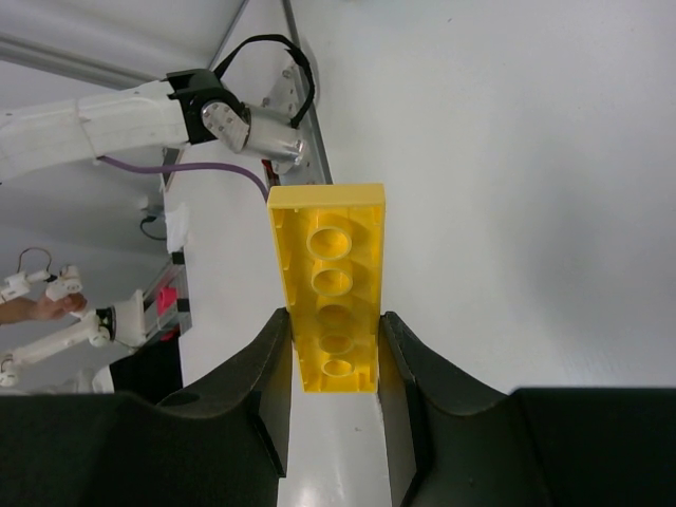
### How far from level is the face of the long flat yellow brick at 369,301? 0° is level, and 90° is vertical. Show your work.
Normal (right, down, forward): (-0.06, 0.61, -0.79)
Up: (-0.78, -0.04, -0.63)
Result: 59 deg.

